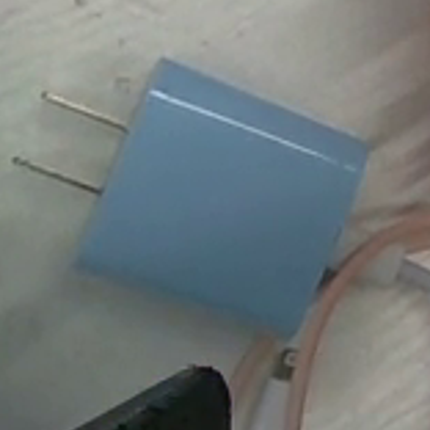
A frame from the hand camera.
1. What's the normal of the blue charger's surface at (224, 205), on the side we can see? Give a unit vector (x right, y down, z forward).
(0.09, 0.10, -0.99)
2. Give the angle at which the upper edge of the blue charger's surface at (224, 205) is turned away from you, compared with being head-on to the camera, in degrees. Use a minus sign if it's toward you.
-5
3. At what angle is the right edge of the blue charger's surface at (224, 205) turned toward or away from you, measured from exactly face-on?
6° away
